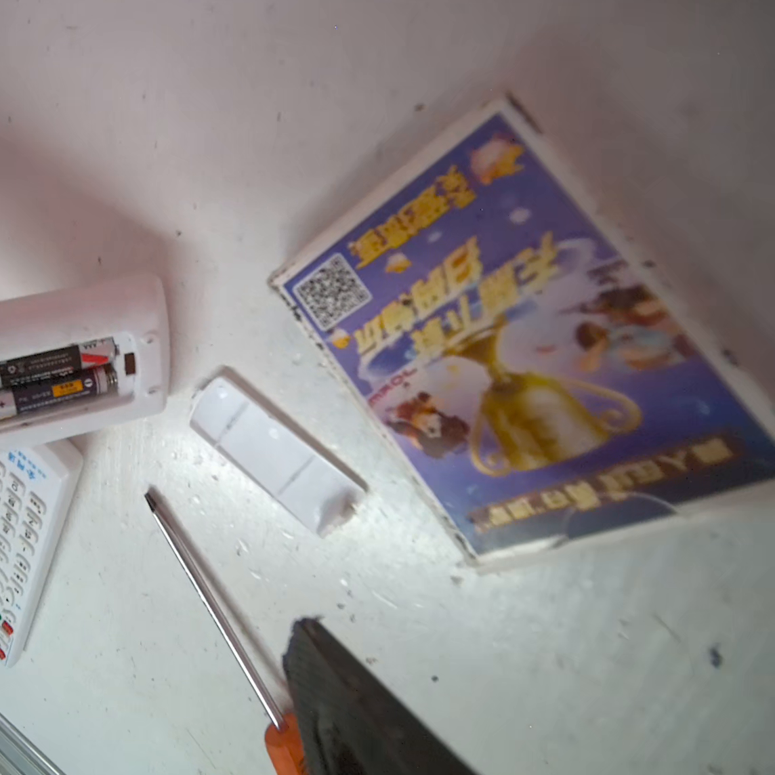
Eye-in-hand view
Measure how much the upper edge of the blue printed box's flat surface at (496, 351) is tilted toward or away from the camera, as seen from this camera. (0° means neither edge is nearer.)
14 deg toward
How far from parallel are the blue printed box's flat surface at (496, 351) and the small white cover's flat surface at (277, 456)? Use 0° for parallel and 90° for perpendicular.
1 deg
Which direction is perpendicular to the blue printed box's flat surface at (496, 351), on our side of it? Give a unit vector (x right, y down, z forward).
x=-0.10, y=0.30, z=-0.95
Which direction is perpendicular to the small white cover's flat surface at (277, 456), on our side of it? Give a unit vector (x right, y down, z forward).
x=-0.11, y=0.31, z=-0.94
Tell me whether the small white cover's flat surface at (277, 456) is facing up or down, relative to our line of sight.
down
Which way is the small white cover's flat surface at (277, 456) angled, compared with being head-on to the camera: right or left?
left
